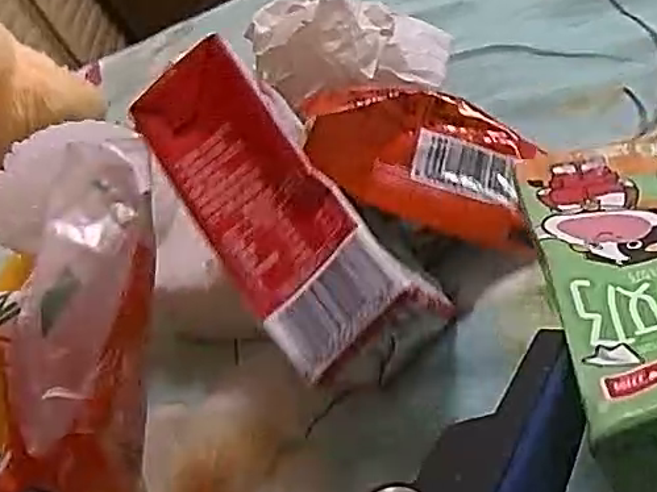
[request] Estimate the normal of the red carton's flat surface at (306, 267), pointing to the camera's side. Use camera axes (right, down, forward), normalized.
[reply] x=-0.40, y=-0.27, z=-0.88
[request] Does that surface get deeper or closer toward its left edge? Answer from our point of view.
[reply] deeper
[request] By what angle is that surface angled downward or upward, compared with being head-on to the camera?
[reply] 16 degrees upward
